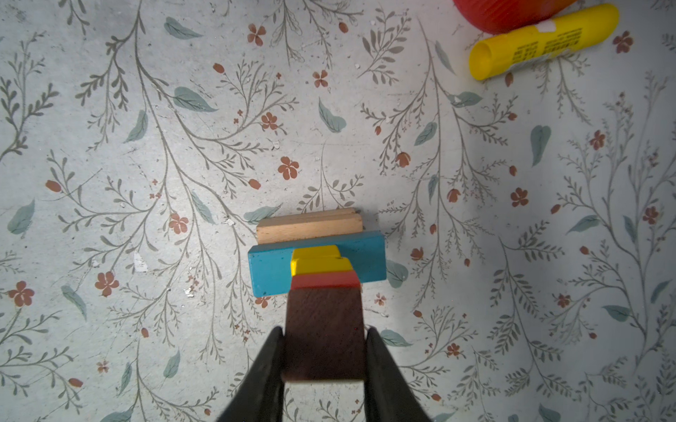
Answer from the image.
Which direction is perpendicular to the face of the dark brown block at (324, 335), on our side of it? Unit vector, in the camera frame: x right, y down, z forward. x=0.01, y=-0.40, z=-0.92
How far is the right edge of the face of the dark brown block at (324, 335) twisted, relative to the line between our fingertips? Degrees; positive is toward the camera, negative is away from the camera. 2
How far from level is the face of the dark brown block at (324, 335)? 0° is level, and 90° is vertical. 33°
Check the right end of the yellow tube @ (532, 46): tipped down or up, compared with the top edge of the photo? Up
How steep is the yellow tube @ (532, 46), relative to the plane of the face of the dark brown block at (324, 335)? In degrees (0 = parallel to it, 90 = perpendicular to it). 5°
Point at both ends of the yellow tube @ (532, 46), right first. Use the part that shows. (619, 18) and (469, 65)
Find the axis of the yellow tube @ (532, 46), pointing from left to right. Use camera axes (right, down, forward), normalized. x=0.96, y=-0.28, z=0.03
